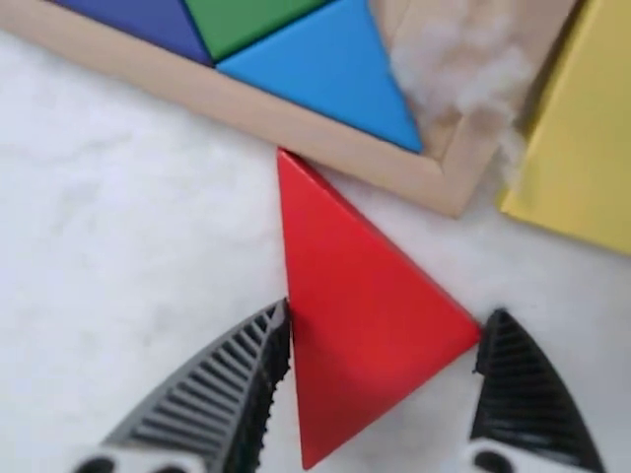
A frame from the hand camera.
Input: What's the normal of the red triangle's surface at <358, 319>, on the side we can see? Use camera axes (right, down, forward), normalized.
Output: x=-0.17, y=0.34, z=-0.92
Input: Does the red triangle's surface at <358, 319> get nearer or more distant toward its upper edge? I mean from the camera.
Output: nearer
